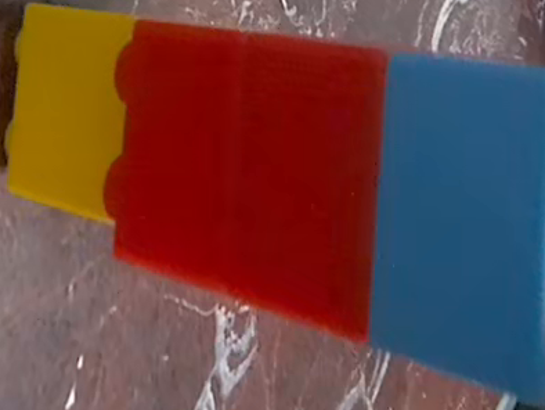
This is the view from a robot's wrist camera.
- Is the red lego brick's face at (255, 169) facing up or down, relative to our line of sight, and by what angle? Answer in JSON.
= {"direction": "up", "degrees": 1}
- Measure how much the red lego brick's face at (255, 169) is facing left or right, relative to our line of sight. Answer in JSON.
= {"direction": "left", "degrees": 34}
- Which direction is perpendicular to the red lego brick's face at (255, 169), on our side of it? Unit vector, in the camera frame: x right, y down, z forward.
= (-0.55, 0.01, -0.83)
